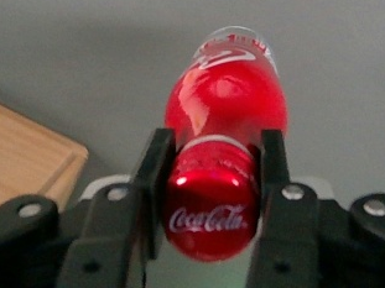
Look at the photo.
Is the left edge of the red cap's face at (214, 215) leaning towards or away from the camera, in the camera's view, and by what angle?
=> away by 2 degrees
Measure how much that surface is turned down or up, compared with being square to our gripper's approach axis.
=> down by 4 degrees
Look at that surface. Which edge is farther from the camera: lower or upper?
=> lower
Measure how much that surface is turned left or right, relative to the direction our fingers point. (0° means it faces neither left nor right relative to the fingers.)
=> right by 1 degree
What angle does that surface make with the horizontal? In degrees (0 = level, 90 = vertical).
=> 4 degrees
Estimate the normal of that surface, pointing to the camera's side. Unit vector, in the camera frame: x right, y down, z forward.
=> (-0.07, 0.49, -0.87)
